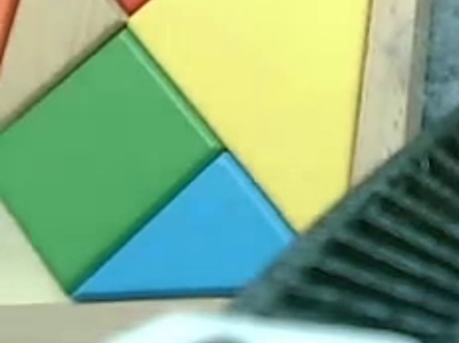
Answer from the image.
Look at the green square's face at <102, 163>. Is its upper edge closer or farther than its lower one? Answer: Farther
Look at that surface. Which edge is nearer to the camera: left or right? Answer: Right
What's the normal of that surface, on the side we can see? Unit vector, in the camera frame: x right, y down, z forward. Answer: [-0.45, -0.18, -0.87]
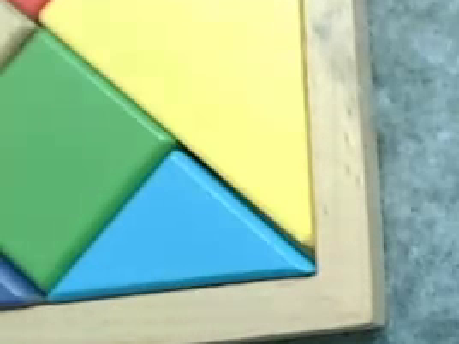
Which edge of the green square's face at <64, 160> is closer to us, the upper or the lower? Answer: Lower
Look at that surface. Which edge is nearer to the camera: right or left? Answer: Right
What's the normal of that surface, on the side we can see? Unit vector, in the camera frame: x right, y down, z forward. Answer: [-0.42, -0.22, -0.88]
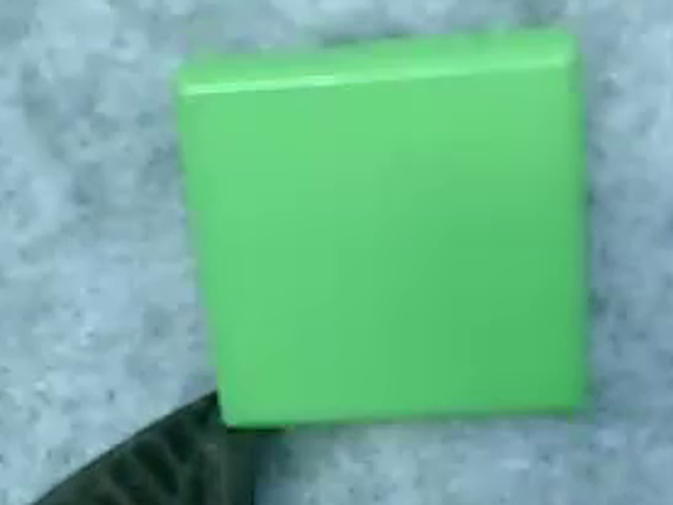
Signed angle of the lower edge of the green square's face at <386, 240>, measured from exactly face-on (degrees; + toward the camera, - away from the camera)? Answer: -22
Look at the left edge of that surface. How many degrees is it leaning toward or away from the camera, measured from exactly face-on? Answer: 1° away
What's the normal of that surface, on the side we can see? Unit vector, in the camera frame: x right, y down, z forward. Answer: [-0.06, 0.39, -0.92]
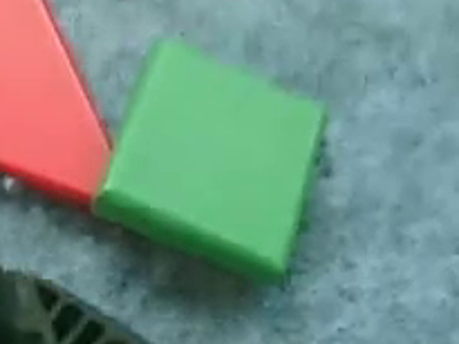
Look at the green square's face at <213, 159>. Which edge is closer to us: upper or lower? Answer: Lower
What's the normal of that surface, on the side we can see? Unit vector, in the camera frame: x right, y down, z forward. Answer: [0.28, -0.37, -0.89]
